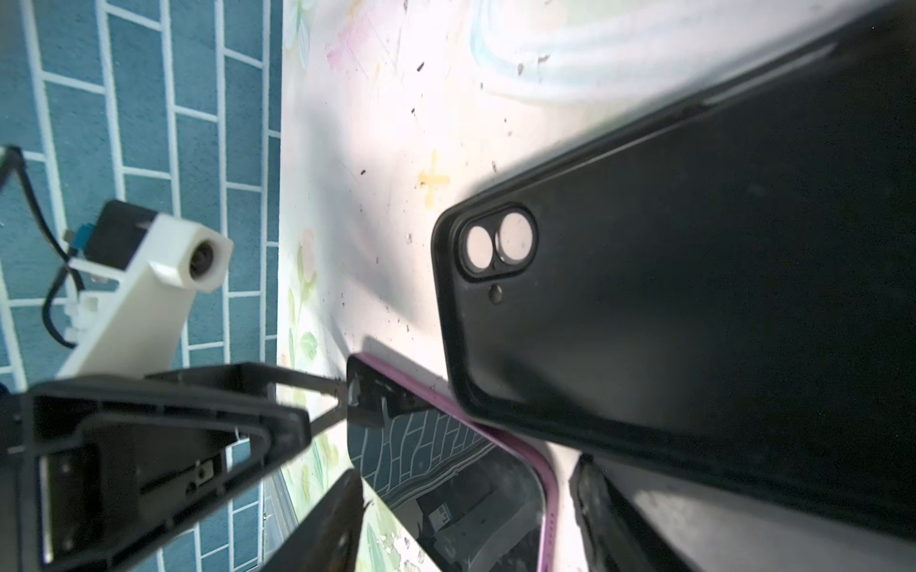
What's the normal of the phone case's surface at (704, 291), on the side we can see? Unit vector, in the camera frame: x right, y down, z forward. [-0.77, 0.02, -0.64]
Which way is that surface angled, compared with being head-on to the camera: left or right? left
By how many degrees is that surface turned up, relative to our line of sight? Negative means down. -1
